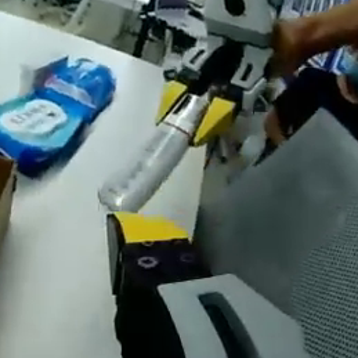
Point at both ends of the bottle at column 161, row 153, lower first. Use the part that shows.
column 112, row 212 and column 204, row 91
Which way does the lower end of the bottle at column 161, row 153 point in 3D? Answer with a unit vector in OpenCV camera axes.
x=-0.51, y=0.72, z=-0.47
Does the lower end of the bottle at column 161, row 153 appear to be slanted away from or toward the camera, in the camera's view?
Toward
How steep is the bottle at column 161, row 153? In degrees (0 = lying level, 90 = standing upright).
26°
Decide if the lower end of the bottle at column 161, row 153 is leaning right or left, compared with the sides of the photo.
Left
